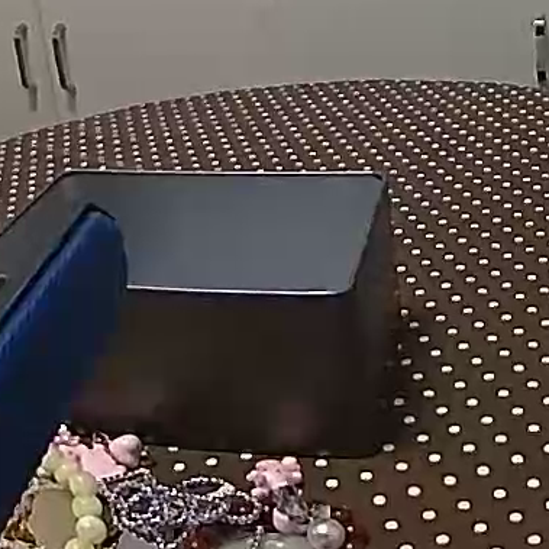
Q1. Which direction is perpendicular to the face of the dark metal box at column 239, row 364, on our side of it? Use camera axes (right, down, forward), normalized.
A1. (-0.22, 0.50, -0.84)

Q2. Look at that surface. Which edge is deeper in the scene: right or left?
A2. left

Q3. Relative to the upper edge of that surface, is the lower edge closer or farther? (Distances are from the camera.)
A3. farther

